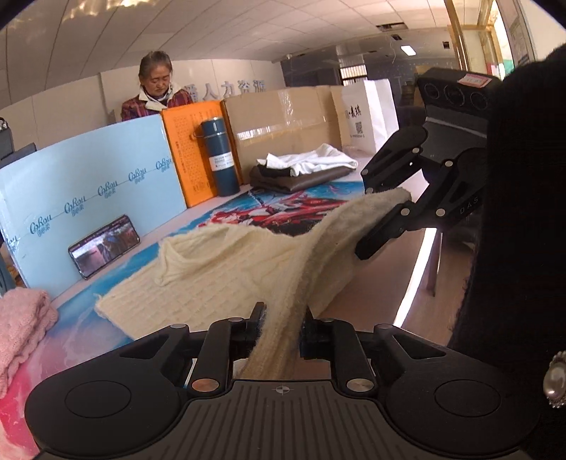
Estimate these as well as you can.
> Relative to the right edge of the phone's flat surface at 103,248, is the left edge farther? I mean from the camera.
no
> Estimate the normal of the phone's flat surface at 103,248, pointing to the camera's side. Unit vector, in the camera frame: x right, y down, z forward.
[0.76, -0.24, -0.60]
